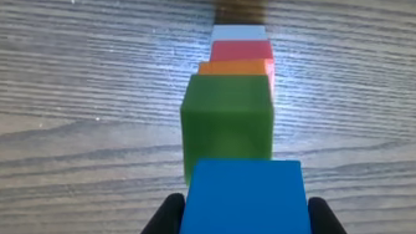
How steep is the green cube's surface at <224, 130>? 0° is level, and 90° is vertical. 4 degrees.
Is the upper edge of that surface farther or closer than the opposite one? Closer.
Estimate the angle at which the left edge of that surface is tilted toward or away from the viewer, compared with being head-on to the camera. 4 degrees away.
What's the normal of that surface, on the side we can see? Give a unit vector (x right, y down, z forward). x=-0.10, y=0.37, z=-0.92
